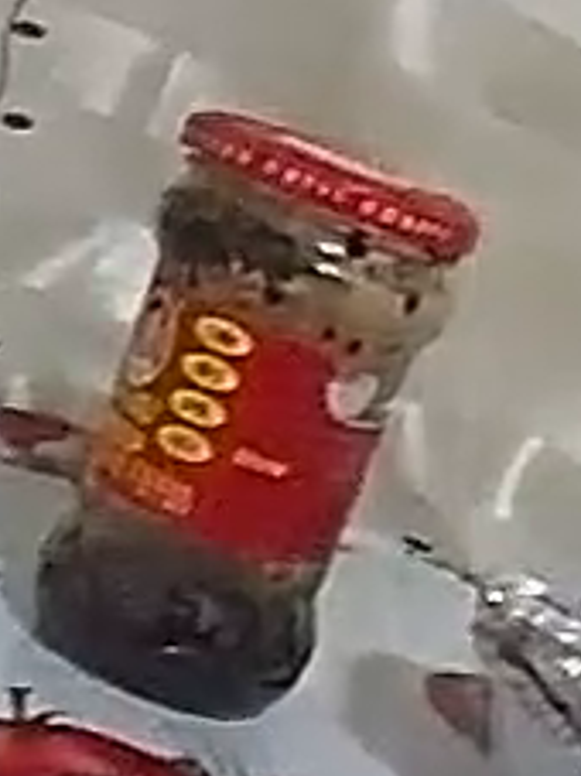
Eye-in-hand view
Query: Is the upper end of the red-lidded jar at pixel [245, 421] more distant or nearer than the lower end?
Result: Nearer.
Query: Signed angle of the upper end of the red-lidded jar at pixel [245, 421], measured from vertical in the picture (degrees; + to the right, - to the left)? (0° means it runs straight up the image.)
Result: 19
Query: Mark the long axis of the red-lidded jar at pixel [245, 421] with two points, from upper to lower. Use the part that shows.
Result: [337, 147] and [148, 698]
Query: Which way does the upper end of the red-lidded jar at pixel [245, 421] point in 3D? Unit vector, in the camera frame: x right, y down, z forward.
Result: [0.34, -0.92, -0.19]
